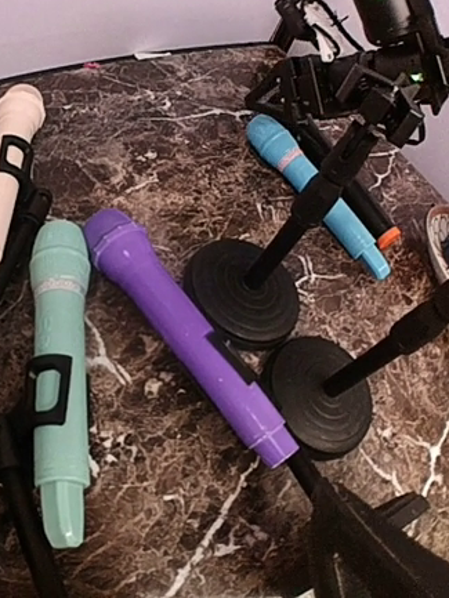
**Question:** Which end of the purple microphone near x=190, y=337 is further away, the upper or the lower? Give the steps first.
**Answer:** Ends: upper x=93, y=215; lower x=285, y=459
Axis, lower to upper (right, down, forward): x=-0.63, y=-0.74, z=0.25
Result: upper

